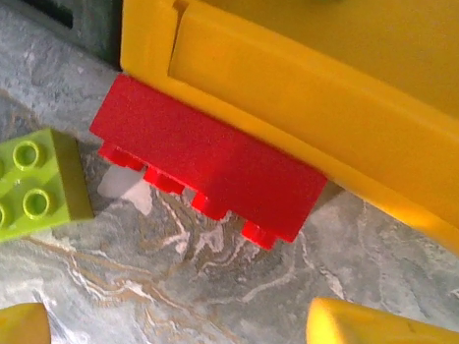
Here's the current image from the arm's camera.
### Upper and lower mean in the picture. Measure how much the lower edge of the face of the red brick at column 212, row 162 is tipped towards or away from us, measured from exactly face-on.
Towards by 3°

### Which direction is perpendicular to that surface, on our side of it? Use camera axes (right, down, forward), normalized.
[-0.04, -0.03, -1.00]

